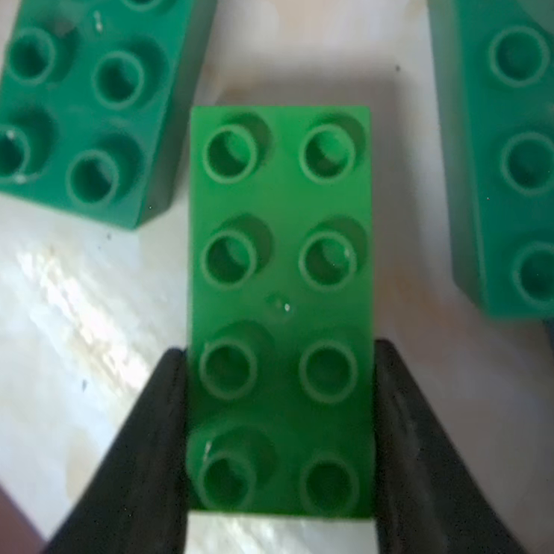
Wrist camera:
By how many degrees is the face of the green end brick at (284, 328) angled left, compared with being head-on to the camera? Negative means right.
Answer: 2
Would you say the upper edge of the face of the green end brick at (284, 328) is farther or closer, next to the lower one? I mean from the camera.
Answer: closer
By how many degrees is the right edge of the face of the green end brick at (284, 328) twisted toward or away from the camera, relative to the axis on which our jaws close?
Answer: 2° toward
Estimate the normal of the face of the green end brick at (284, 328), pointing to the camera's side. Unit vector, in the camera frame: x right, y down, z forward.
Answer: [-0.05, 0.18, -0.98]
